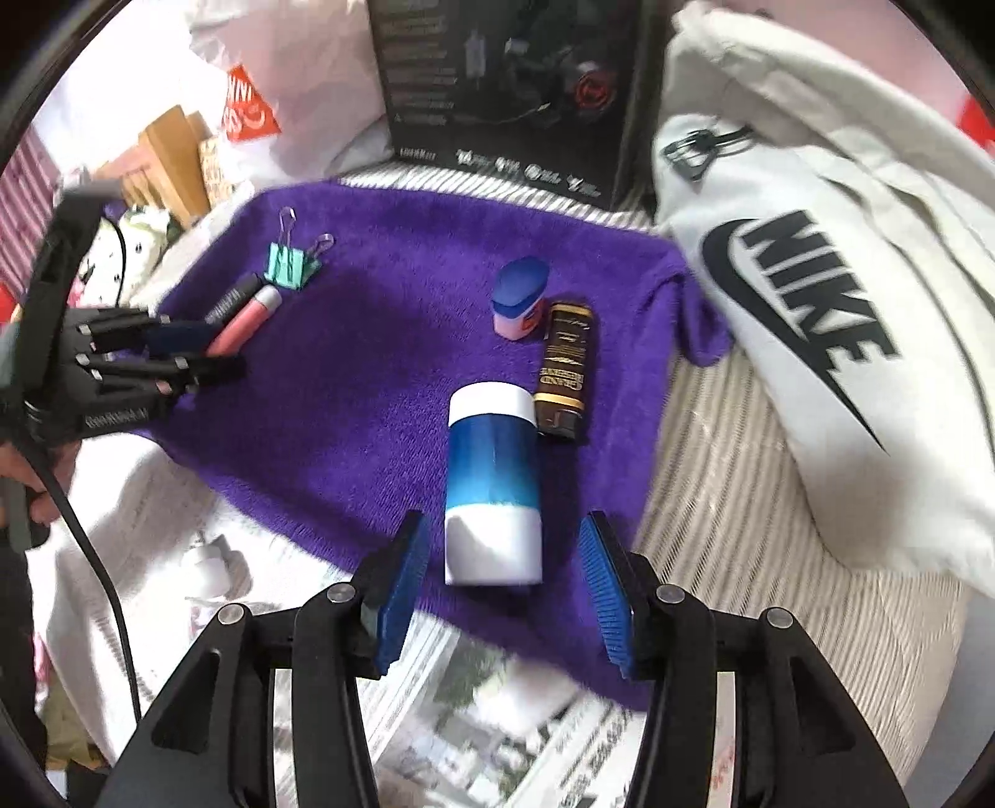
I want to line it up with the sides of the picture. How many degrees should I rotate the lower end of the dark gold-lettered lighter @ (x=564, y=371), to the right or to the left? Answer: Turn it right by 7 degrees.
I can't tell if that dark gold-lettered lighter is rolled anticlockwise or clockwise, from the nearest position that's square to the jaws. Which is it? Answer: Clockwise.
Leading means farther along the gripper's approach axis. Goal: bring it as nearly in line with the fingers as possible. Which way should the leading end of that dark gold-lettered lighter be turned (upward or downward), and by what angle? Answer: Turn it down by 51 degrees.
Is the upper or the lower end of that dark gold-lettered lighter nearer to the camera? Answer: Lower.
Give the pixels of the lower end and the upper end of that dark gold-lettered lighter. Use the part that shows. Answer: (x=555, y=440) and (x=571, y=302)
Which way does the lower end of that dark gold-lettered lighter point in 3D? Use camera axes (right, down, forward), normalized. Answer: x=-0.18, y=0.88, z=-0.45
